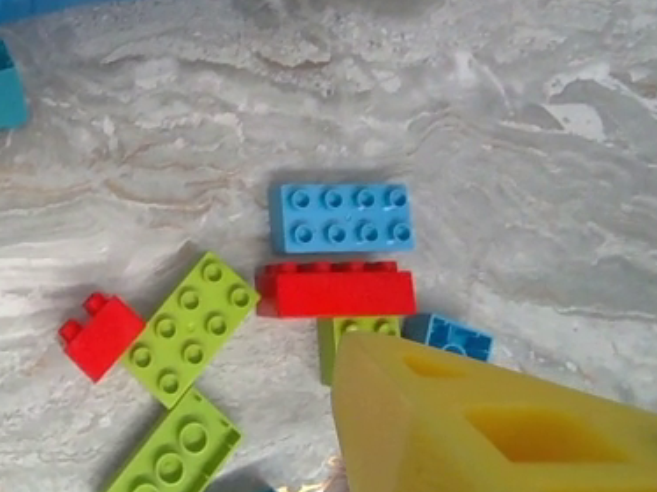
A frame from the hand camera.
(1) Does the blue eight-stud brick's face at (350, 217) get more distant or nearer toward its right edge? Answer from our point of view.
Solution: more distant
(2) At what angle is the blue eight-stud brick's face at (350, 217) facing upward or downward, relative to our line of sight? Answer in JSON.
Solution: {"direction": "up", "degrees": 9}
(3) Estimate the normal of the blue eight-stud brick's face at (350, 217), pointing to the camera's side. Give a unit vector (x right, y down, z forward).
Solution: x=0.38, y=-0.10, z=-0.92
